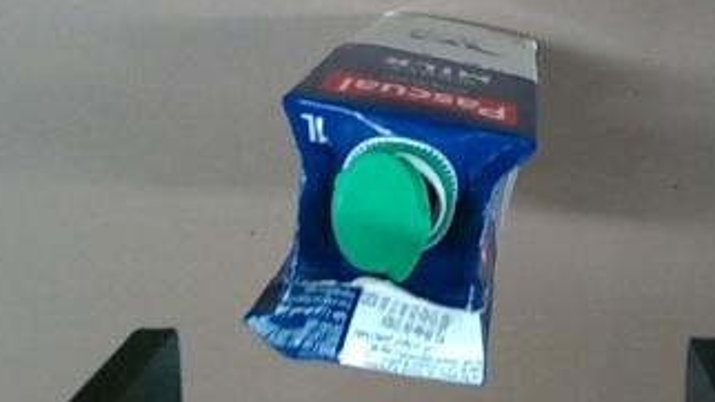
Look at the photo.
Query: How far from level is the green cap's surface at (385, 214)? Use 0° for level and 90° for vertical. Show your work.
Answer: Normal (right, down, forward): [-0.26, 0.14, -0.96]
Up: [-0.18, 0.33, -0.93]
Result: 12 deg
